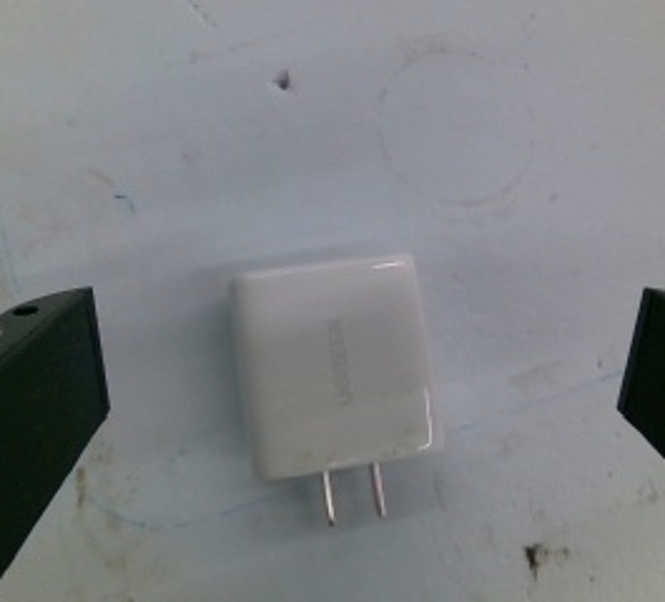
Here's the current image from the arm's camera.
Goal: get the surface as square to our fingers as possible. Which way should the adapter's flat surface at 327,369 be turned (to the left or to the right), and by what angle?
Turn it 5° left.
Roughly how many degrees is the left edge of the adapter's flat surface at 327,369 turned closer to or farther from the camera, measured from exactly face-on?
6° closer.
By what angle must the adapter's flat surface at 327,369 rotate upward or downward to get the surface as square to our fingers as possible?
Turn it 27° down.
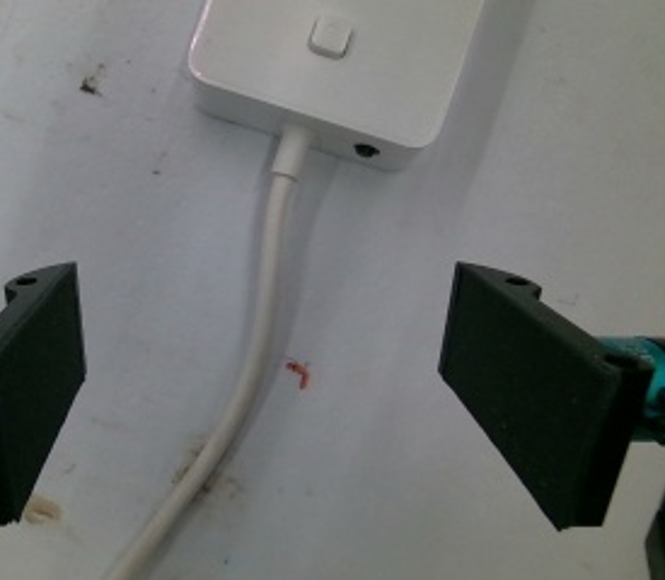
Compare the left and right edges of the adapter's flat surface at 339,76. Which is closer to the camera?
Left.
